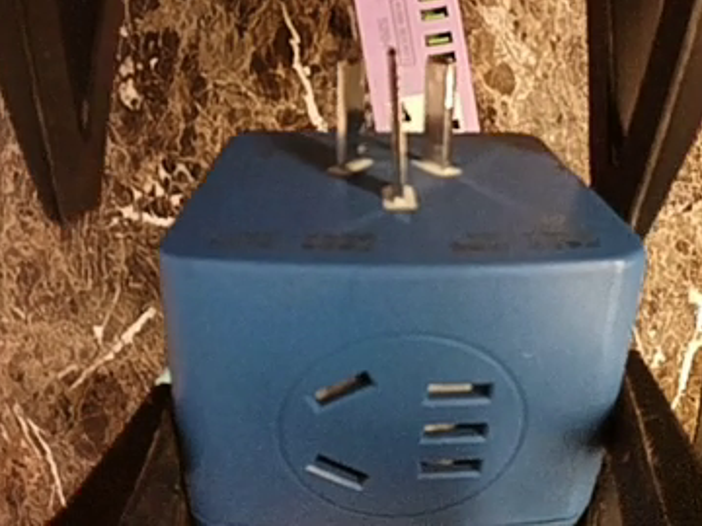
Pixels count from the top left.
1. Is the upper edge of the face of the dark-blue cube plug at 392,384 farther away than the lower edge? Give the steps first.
Normal (right, down, forward): [-0.02, 0.42, -0.91]
Result: No.
